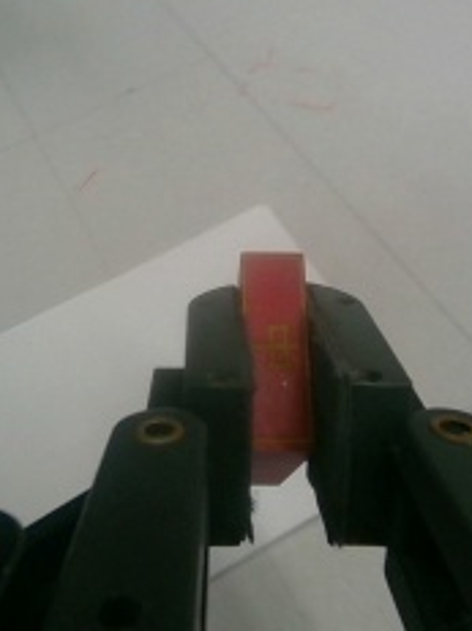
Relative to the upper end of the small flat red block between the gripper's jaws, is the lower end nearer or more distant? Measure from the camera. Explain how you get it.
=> Ends: lower (288, 484); upper (271, 251)
Axis, upper to lower (right, down, forward): [0.04, 0.89, -0.45]
Result: nearer
